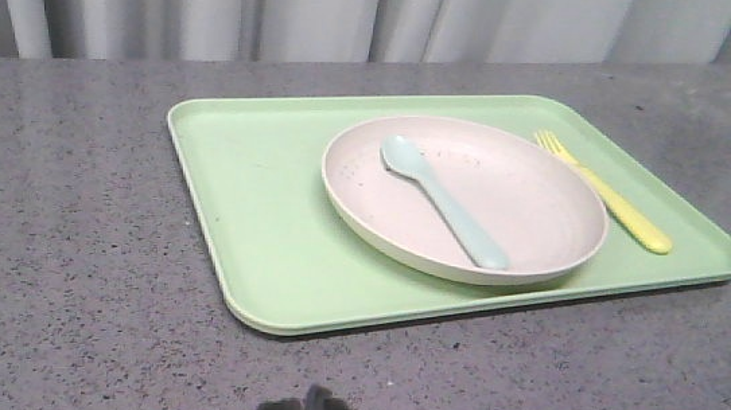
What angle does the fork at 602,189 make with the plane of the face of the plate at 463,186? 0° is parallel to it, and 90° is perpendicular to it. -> 2°
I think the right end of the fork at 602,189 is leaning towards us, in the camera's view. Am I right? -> Yes
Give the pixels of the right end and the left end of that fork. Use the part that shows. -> 667,252 and 539,129
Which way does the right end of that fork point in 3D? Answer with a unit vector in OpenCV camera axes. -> x=0.27, y=0.54, z=-0.80
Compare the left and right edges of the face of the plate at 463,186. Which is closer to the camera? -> Left
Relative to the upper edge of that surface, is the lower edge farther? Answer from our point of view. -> No
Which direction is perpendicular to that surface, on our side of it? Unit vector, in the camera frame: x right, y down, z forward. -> x=0.17, y=-0.82, z=-0.54
